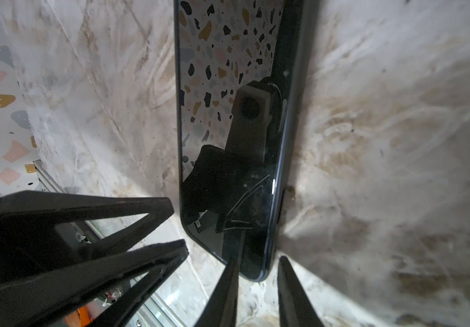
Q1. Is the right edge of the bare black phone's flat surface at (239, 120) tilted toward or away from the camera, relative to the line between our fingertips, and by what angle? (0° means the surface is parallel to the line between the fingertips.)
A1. Toward by 31°

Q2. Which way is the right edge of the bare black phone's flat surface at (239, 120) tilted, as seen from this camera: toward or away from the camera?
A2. Toward

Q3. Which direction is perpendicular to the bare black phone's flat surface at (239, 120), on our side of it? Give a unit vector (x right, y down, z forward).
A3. [-0.61, 0.20, -0.77]

